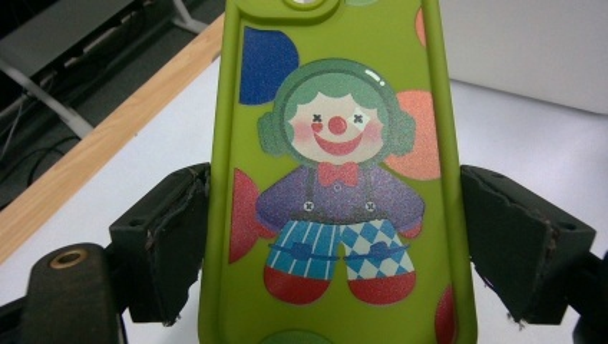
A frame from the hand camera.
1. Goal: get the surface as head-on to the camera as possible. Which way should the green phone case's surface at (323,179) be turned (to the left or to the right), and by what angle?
turn it 3 degrees to the left
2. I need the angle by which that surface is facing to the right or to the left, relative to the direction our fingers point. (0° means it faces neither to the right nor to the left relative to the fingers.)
0 degrees
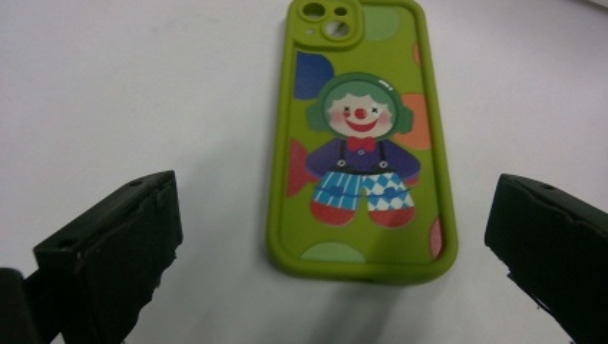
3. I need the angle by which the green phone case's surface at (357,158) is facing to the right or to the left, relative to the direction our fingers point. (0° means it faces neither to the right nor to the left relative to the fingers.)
0 degrees
